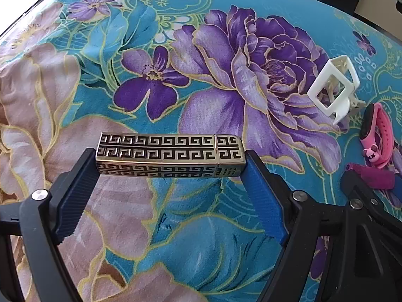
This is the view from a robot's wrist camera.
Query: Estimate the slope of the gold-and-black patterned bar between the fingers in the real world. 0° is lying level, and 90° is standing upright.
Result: 2 degrees
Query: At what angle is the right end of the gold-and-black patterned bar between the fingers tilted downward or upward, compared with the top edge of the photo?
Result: 1 degree down
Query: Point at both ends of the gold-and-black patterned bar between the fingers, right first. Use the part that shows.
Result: (x=245, y=154) and (x=96, y=153)
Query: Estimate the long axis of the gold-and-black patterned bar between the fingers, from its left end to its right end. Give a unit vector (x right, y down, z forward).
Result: [0.99, -0.01, 0.16]
